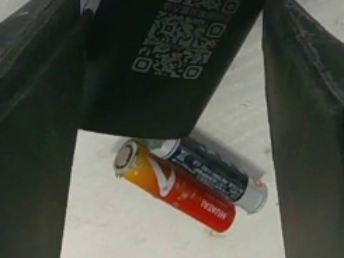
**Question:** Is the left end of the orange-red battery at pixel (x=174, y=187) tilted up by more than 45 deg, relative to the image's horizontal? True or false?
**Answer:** false

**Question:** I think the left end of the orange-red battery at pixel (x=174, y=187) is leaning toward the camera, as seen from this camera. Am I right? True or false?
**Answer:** true

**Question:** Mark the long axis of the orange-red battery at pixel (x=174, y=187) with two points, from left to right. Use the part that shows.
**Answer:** (x=117, y=152) and (x=232, y=222)

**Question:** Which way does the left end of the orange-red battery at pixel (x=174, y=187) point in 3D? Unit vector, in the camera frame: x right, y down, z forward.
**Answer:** (-0.74, -0.46, -0.50)

